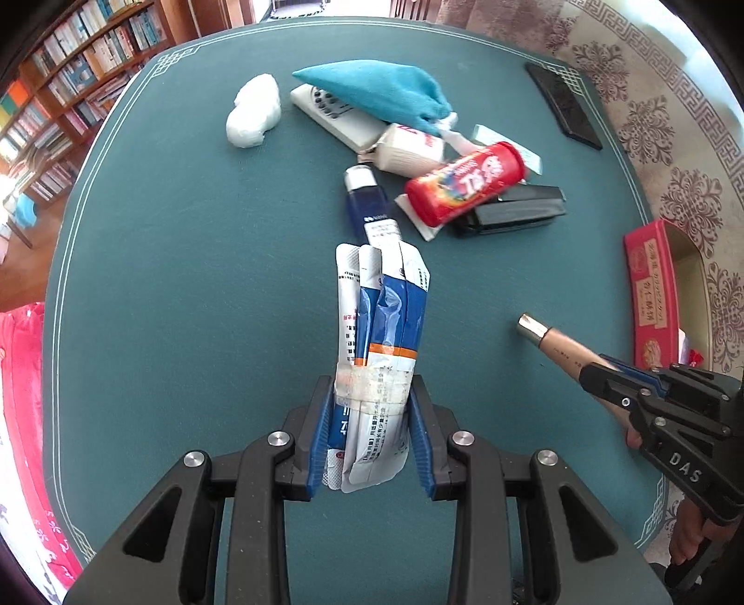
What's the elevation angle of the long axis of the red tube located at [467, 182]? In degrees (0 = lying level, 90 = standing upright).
8°
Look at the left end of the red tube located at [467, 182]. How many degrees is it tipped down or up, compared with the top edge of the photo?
30° down
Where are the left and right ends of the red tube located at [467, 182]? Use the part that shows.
[416, 213] and [519, 153]
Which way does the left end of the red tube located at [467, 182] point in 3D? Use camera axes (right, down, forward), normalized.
[-0.82, 0.57, -0.04]
